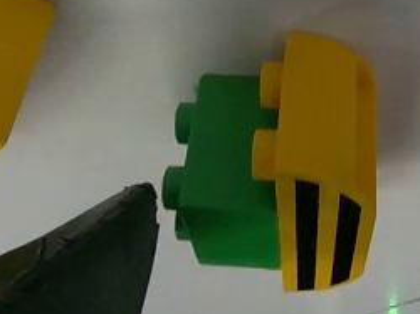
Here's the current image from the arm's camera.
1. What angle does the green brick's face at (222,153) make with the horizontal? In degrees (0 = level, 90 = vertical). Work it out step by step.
Normal (right, down, forward): (-0.18, -0.40, -0.90)
Up: (-0.13, 0.87, -0.47)
Result: 84 degrees
